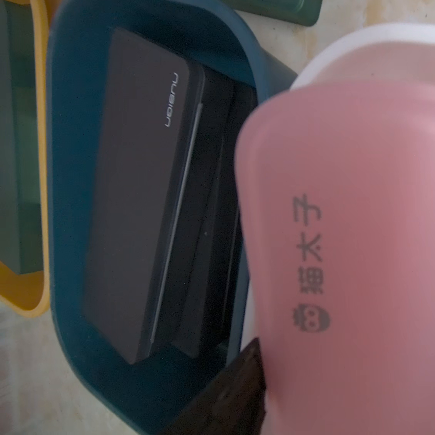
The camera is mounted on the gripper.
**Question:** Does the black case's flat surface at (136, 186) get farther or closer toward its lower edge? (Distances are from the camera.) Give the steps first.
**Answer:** Normal (right, down, forward): x=-0.77, y=0.16, z=-0.62
Result: Farther

